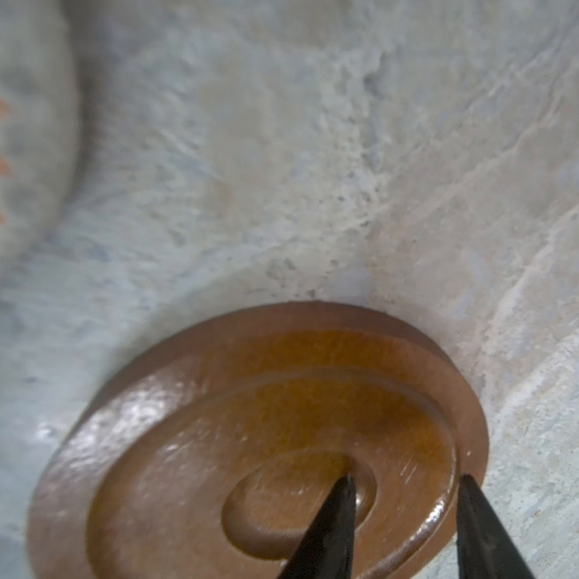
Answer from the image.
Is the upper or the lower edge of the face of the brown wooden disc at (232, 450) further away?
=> Lower.
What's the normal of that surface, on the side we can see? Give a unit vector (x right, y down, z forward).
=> [-0.01, 0.39, -0.92]
